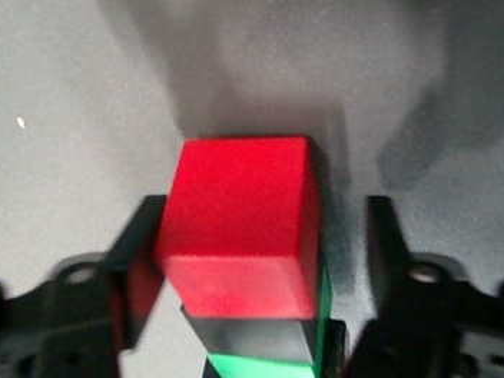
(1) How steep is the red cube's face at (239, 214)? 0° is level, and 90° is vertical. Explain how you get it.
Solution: Normal (right, down, forward): (-0.21, -0.48, -0.85)
Up: (-0.21, 0.80, -0.56)
Result: 82°
